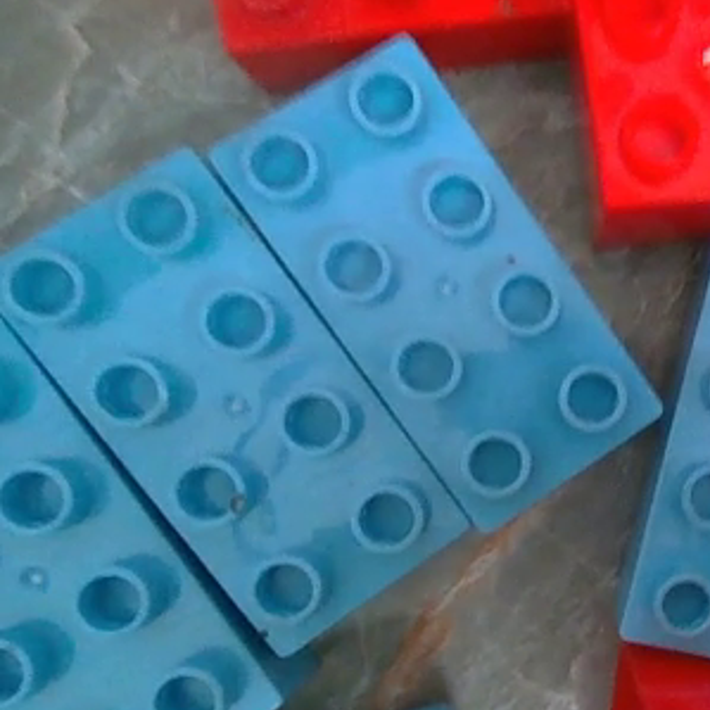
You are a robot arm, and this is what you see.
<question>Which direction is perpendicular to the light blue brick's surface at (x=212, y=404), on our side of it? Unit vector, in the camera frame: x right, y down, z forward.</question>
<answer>x=-0.20, y=-0.04, z=-0.98</answer>
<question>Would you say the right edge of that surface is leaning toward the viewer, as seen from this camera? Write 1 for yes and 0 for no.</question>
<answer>1</answer>
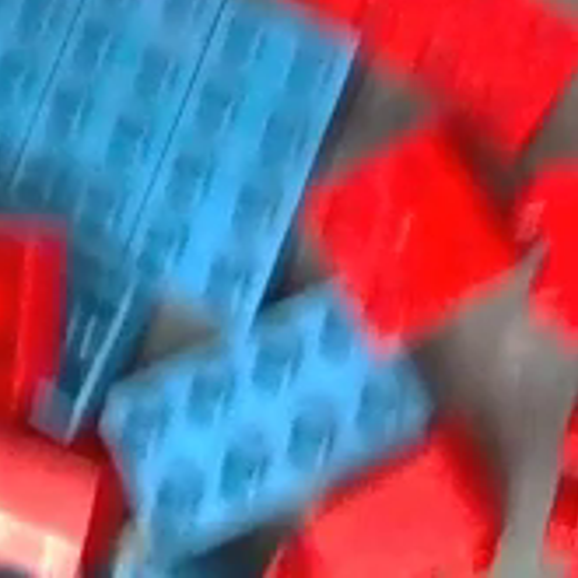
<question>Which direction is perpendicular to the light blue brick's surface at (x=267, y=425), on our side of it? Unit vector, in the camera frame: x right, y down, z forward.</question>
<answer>x=-0.25, y=0.10, z=-0.96</answer>
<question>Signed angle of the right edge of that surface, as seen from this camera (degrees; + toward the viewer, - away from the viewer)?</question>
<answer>16</answer>
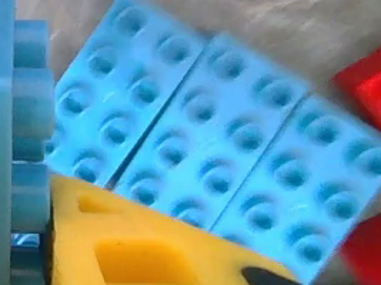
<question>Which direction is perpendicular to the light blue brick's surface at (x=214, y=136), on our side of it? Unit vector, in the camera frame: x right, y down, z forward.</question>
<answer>x=0.16, y=0.23, z=-0.96</answer>
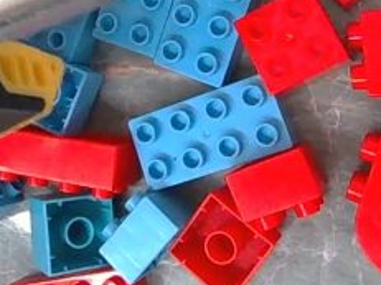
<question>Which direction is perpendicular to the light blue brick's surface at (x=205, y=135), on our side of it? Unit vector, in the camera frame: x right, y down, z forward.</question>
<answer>x=-0.29, y=0.06, z=-0.95</answer>
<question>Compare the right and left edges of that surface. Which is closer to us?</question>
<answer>the right edge</answer>
